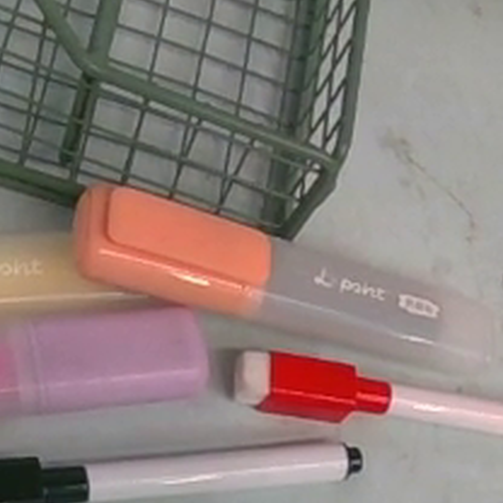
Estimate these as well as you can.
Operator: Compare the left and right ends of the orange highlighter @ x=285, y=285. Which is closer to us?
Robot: left
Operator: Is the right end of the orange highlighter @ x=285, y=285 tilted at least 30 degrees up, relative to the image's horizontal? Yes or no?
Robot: no
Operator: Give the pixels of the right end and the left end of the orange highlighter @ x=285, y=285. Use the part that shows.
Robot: x=490, y=345 and x=73, y=223
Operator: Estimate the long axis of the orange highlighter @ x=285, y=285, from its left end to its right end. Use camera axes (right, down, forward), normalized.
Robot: (0.88, 0.25, 0.40)
